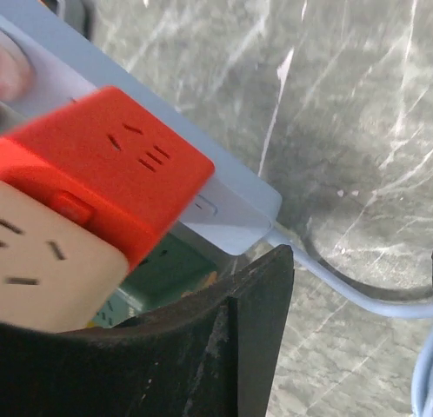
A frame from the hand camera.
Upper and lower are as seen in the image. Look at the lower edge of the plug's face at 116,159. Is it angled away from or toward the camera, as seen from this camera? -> Toward the camera.
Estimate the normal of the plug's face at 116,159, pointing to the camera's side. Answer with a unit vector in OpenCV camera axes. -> [0.36, -0.53, -0.77]
